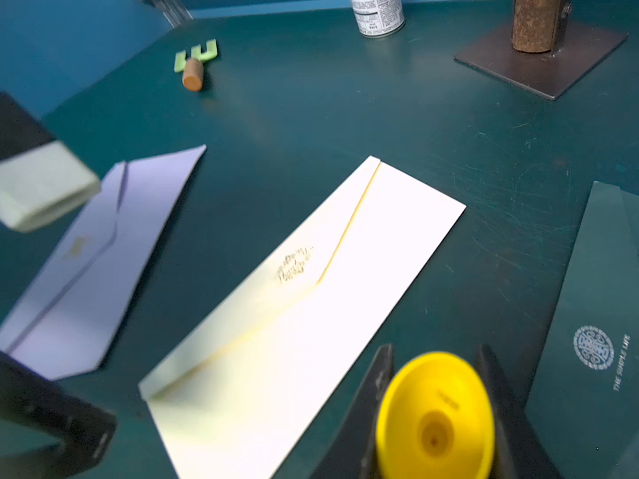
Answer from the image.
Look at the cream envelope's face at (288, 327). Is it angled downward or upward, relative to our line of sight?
Upward.
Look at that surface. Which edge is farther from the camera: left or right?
The left edge.
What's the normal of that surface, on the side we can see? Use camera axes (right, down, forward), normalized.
(-0.42, -0.54, -0.73)
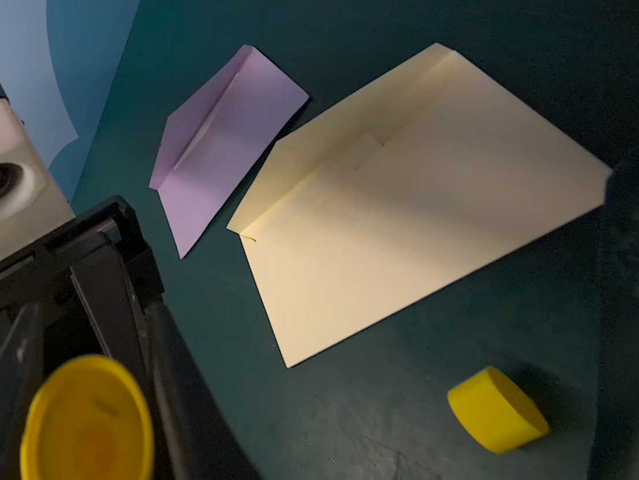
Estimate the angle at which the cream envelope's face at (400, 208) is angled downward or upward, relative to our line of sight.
14 degrees upward.
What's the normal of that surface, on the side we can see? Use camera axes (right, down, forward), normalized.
(-0.58, -0.18, -0.79)
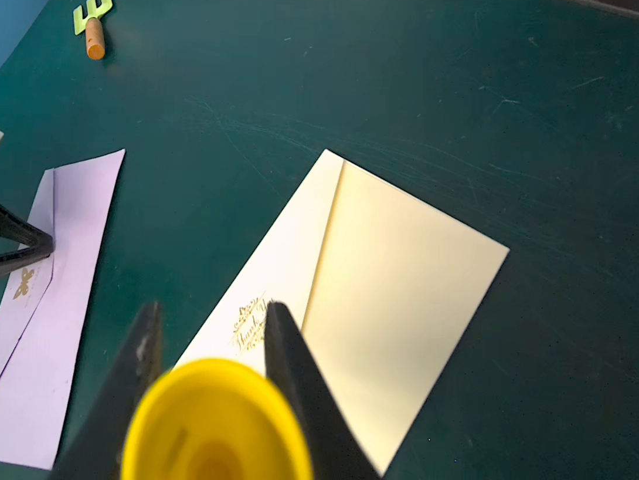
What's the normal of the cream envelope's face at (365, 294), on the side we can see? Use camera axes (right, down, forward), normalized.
(-0.25, -0.35, -0.90)
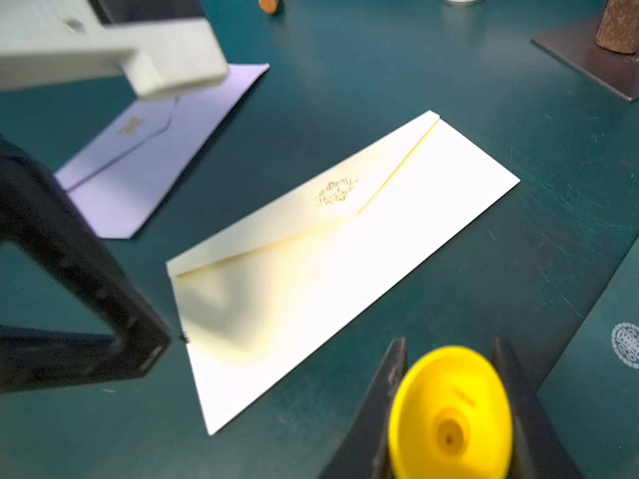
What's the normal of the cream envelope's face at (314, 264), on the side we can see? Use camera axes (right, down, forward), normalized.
(-0.30, -0.55, -0.78)
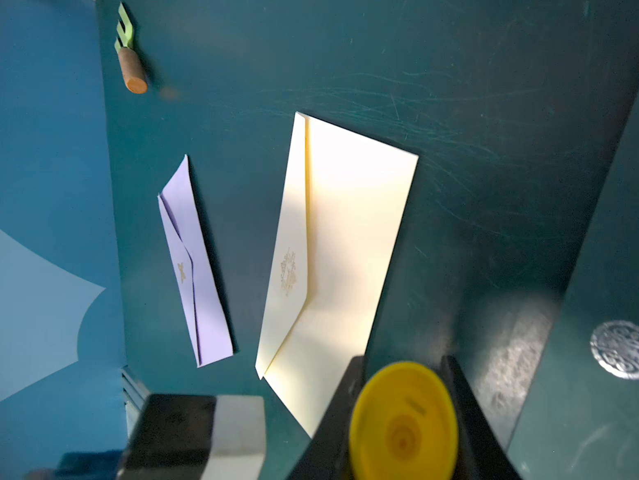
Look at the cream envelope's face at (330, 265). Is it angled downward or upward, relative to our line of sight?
Downward.
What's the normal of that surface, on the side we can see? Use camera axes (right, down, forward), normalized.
(-0.75, 0.12, -0.64)
